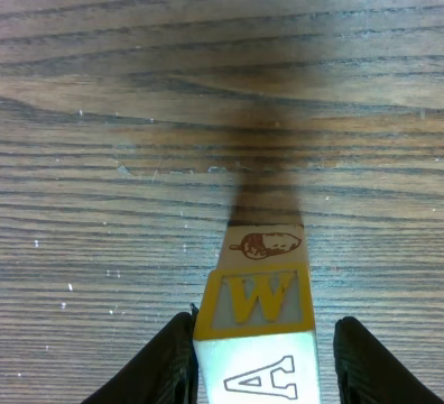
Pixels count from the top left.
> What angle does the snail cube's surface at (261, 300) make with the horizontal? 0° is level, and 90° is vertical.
87 degrees
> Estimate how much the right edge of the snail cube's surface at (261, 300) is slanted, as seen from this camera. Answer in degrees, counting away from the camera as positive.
-4
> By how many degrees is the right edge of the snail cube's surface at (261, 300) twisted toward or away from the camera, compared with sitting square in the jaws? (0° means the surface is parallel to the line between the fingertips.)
2 degrees toward the camera
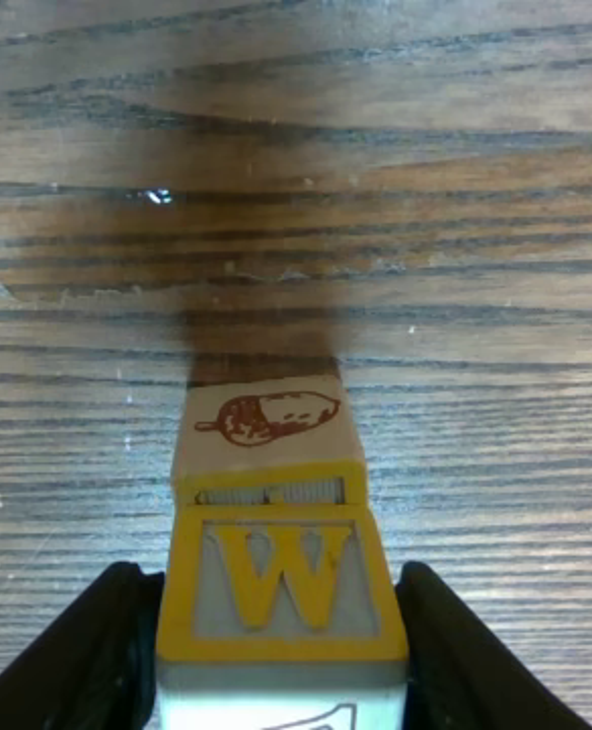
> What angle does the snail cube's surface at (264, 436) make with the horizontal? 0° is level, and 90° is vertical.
82 degrees
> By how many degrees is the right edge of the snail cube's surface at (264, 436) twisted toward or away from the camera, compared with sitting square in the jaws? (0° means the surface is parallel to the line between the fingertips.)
6 degrees toward the camera
